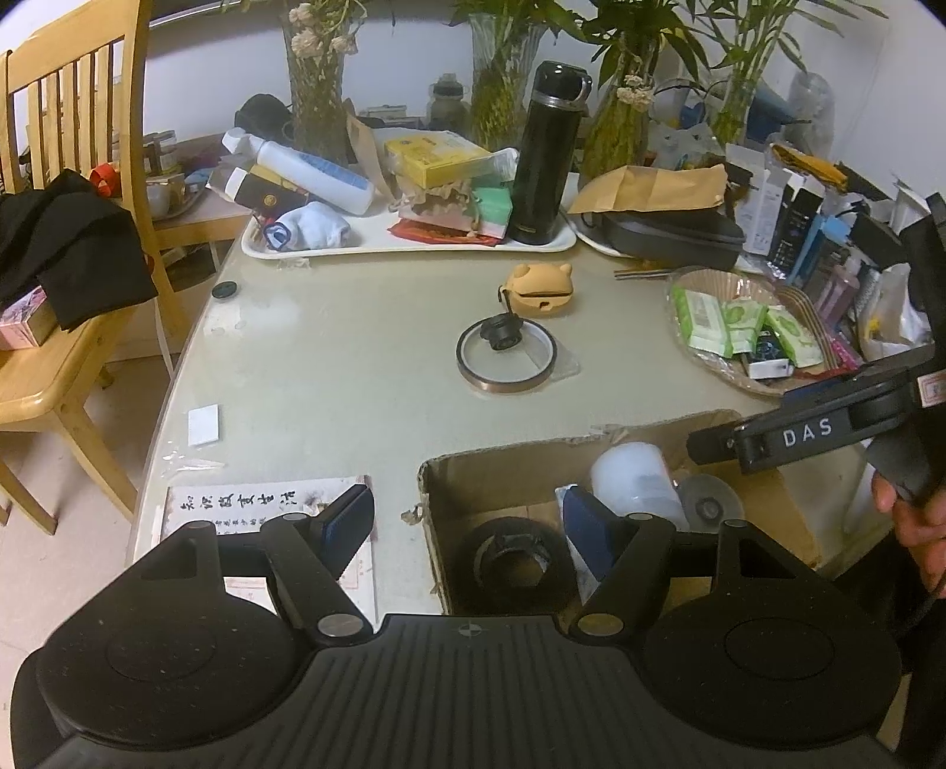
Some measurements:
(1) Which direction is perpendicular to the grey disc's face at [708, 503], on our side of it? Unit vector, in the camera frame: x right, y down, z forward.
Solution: [0.08, -0.67, -0.74]
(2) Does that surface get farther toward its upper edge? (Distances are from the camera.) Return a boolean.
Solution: true
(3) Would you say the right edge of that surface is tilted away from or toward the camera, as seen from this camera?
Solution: away from the camera
